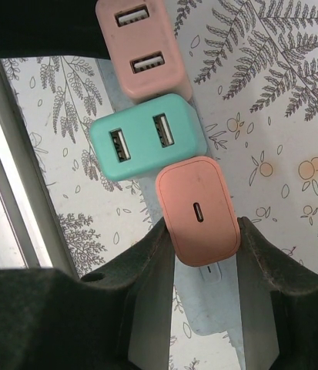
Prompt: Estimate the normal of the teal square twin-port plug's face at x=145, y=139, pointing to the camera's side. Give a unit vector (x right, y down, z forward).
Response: [-0.24, 0.11, -0.96]

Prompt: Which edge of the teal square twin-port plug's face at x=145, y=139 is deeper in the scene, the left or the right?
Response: left

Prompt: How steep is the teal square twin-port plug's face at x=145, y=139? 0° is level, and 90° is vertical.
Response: 1 deg

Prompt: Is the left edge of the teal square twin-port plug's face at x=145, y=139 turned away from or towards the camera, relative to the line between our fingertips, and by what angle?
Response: 4 deg away

